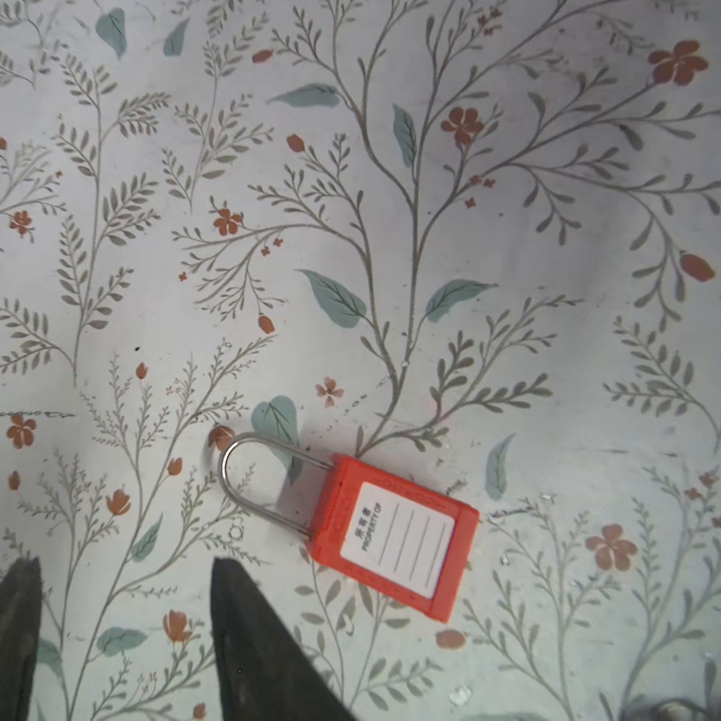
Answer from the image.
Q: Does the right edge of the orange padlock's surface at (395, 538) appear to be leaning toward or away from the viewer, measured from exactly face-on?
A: Away.
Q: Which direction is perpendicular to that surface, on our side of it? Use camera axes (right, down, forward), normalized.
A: (0.24, -0.14, -0.96)
